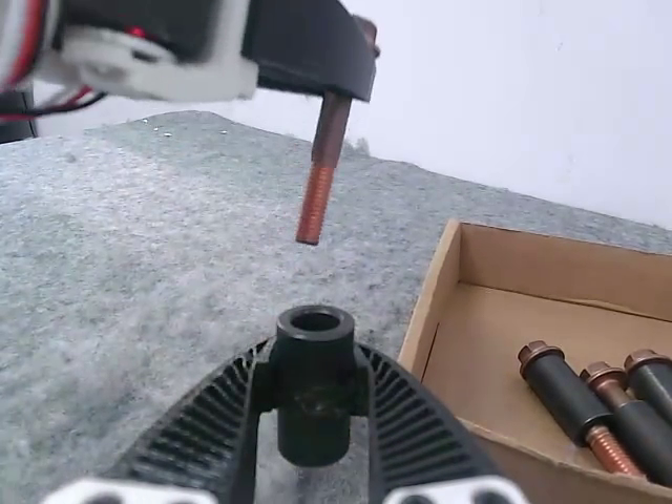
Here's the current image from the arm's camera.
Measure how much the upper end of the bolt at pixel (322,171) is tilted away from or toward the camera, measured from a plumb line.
Away by 14°
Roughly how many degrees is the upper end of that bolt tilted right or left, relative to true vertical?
Right by 12°
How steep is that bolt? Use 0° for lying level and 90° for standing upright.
72°
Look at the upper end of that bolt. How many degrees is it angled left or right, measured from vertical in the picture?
Right by 12°
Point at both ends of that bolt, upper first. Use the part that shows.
(339,95) and (307,243)
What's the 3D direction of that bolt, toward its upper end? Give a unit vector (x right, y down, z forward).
(0.22, -0.95, -0.22)
